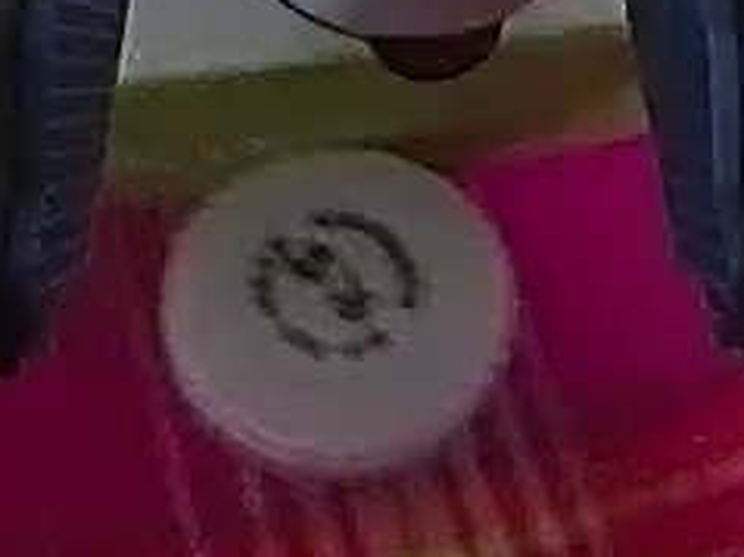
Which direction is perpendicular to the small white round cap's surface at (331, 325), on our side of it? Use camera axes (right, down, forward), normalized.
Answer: x=0.09, y=-0.22, z=-0.97
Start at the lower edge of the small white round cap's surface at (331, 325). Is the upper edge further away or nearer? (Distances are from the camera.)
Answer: further away
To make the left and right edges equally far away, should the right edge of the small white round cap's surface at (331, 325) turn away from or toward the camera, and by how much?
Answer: turn it toward the camera by 4°
